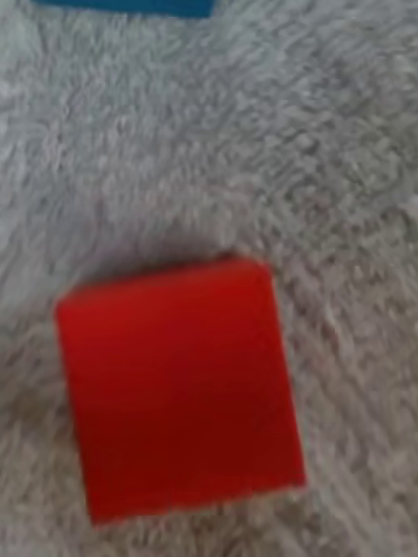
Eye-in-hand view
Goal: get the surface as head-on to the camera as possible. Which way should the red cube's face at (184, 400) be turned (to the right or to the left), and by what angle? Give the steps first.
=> Normal (right, down, forward): [0.07, 0.04, -1.00]
Result: Turn it 2° left.
